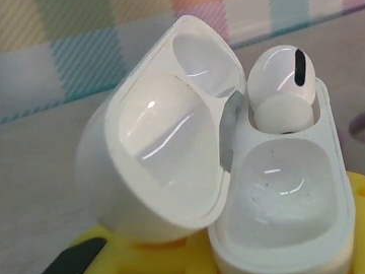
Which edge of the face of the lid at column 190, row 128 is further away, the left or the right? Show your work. Normal (right, down, forward): x=0.62, y=-0.53, z=-0.58
Result: The right edge.
